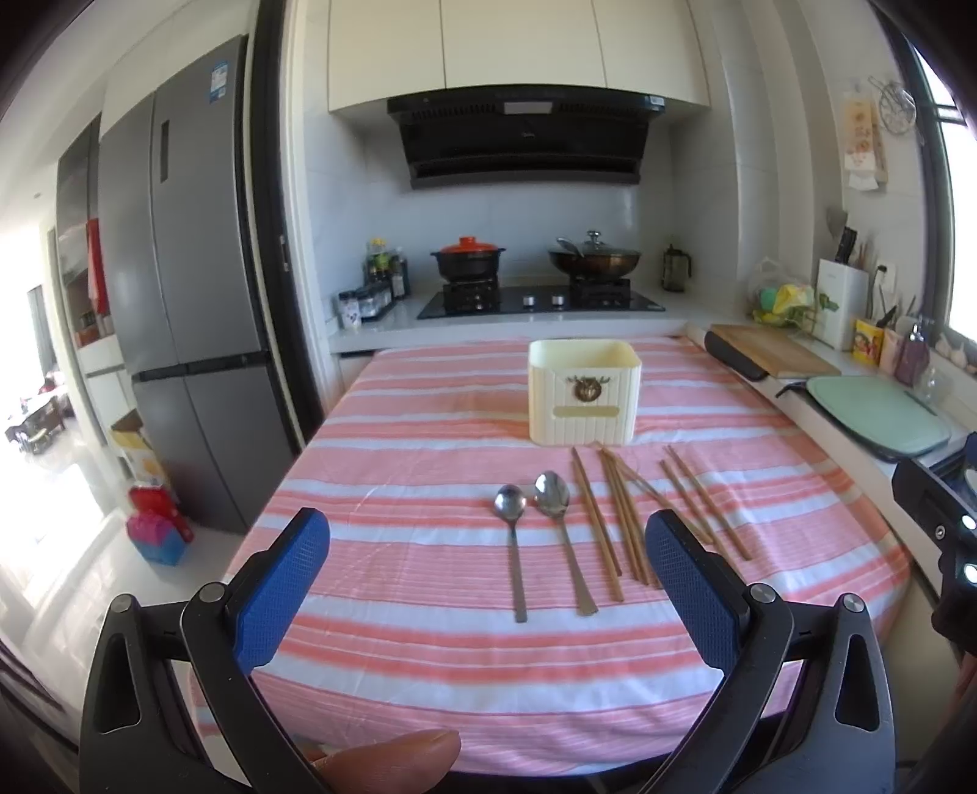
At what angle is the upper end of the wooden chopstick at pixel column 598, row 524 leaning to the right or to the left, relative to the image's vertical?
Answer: Left by 18°.
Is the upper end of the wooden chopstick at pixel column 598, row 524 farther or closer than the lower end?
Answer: Farther.
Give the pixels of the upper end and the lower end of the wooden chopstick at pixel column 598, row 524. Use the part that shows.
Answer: column 571, row 447 and column 622, row 601
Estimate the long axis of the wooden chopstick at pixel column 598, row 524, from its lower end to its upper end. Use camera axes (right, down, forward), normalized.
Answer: (-0.01, -0.43, 0.90)
